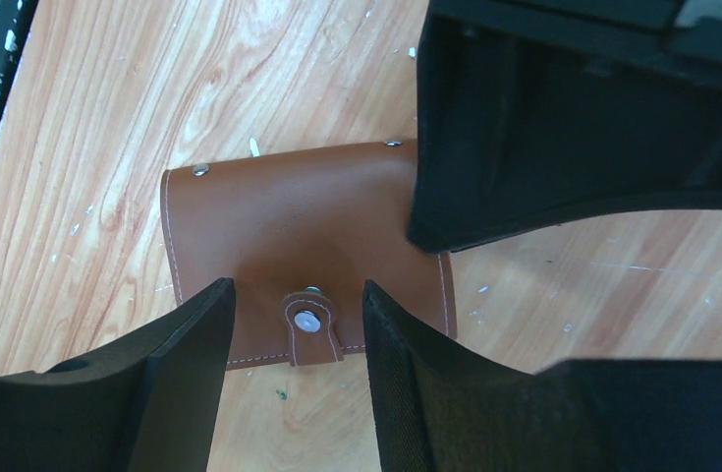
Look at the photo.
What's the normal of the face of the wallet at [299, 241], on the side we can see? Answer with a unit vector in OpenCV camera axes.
[0.11, 0.14, -0.98]
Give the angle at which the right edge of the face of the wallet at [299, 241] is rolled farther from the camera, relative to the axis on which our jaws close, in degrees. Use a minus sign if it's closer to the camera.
0
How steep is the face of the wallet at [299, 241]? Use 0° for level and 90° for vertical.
4°.
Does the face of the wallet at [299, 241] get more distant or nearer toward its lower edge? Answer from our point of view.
More distant.
